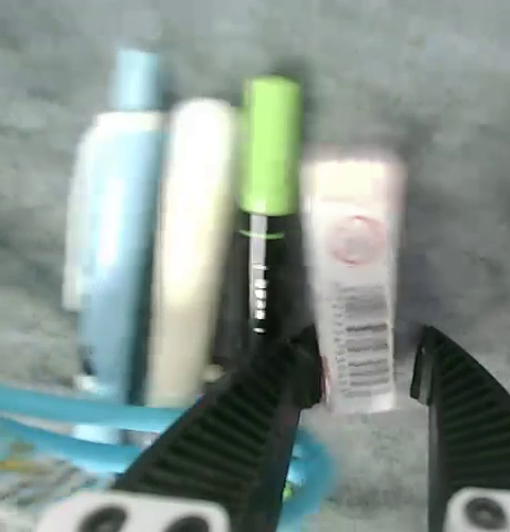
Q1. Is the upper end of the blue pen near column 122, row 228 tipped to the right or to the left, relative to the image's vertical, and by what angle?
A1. 6 degrees right

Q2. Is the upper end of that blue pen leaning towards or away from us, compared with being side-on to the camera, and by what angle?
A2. 26 degrees towards

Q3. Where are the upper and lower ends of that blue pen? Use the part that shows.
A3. column 142, row 52 and column 102, row 403

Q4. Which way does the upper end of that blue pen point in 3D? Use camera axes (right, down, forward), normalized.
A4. [0.20, -0.88, -0.43]

